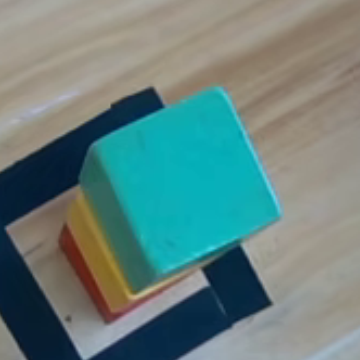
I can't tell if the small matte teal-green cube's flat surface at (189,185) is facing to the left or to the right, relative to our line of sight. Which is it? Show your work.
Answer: Normal (right, down, forward): [0.21, -0.25, -0.95]
Result: Right
